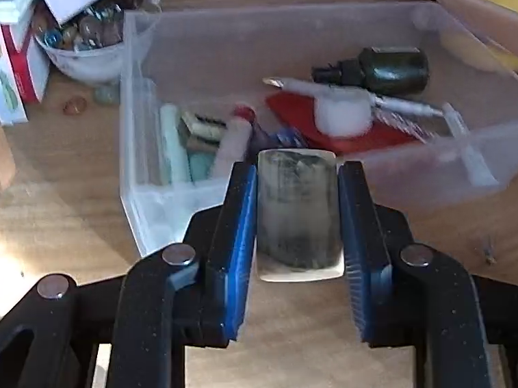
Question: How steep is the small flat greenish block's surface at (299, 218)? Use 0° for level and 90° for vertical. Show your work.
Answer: Normal (right, down, forward): [-0.13, -0.32, -0.94]
Up: [0.04, -0.62, -0.79]
Result: 22°

